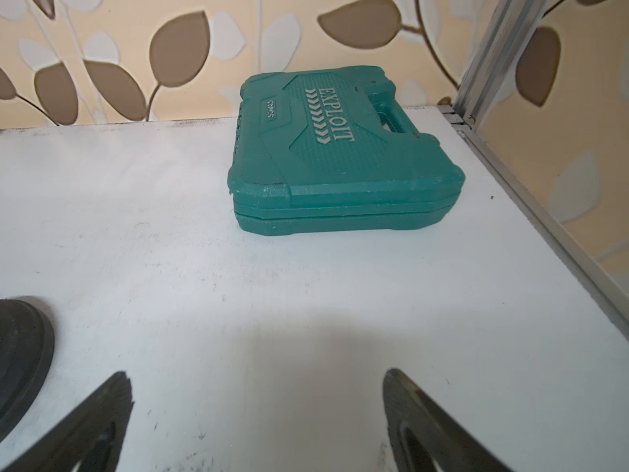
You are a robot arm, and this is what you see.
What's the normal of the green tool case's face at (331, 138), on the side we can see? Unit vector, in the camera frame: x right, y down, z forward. x=0.10, y=-0.66, z=-0.74
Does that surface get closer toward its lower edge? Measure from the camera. yes
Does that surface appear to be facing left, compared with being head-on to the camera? no
